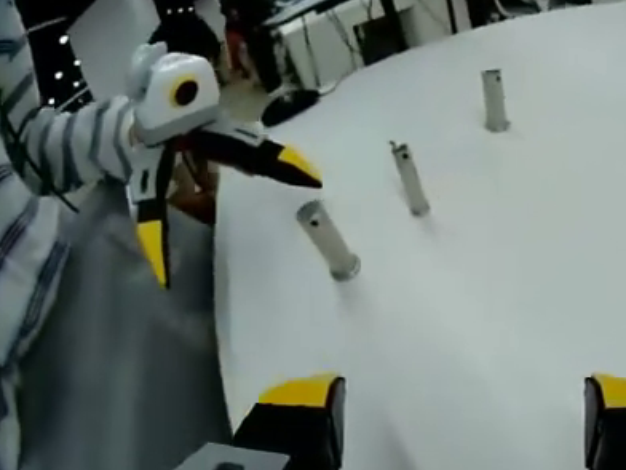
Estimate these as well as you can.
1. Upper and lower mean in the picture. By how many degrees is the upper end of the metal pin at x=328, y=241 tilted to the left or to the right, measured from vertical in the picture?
to the left by 33°
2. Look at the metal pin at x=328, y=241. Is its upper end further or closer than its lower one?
closer
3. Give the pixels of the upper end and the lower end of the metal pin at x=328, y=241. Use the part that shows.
x=305, y=203 and x=352, y=277
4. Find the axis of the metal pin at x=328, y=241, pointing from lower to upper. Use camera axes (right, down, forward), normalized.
[-0.44, -0.65, -0.61]
